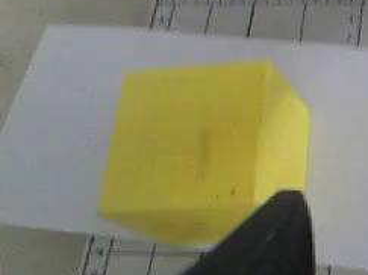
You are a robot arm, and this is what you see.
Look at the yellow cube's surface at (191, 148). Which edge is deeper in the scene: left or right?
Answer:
the left edge
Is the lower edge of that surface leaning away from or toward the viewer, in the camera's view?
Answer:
toward the viewer
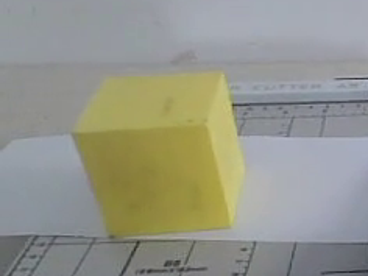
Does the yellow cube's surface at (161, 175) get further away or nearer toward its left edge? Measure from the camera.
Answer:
further away
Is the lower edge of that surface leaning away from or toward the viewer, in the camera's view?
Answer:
away from the viewer
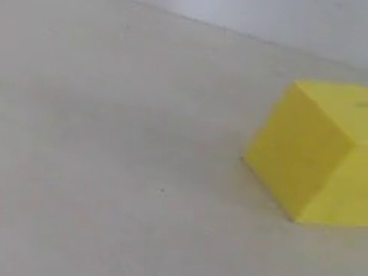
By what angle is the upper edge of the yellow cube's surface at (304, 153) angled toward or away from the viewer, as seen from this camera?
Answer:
away from the viewer by 7 deg
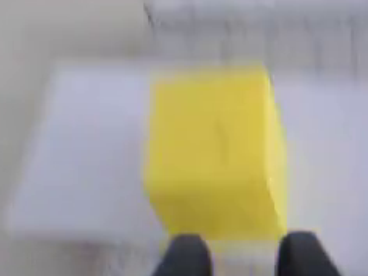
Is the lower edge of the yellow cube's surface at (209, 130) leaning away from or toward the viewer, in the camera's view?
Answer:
toward the viewer
